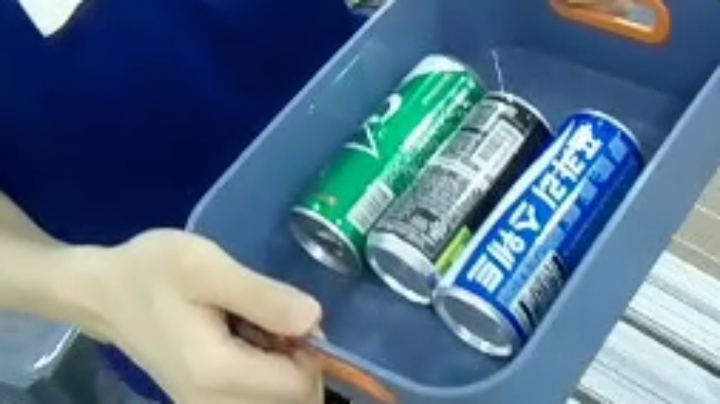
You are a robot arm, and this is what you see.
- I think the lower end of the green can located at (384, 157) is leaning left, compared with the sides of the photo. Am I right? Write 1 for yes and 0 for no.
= 1
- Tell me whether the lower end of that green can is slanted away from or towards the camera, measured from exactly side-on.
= towards
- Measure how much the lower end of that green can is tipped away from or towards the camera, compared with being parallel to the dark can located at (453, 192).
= away by 4 degrees
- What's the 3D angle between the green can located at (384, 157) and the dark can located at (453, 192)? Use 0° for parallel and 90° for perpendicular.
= 4 degrees
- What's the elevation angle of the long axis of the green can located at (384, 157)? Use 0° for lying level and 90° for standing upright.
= 4 degrees
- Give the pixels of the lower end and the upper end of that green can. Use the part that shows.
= (307, 252) and (464, 63)
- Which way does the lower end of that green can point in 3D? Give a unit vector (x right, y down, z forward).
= (-0.60, 0.74, -0.31)
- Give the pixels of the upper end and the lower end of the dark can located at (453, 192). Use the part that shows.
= (528, 104) and (380, 281)
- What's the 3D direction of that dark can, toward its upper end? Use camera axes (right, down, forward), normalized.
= (0.61, -0.70, 0.37)
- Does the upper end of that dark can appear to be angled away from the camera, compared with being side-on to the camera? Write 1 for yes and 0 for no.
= 1
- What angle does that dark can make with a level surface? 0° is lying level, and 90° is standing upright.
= 0 degrees
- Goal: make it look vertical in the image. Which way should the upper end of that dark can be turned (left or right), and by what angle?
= turn it left by 40 degrees
